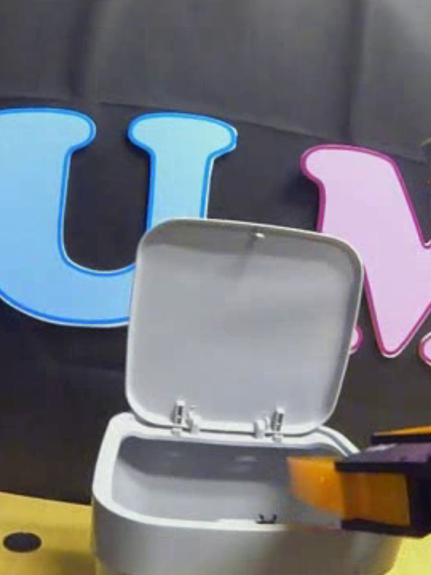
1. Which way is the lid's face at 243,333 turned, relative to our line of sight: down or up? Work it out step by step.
Normal (right, down, forward): x=0.09, y=0.15, z=-0.98
Result: down
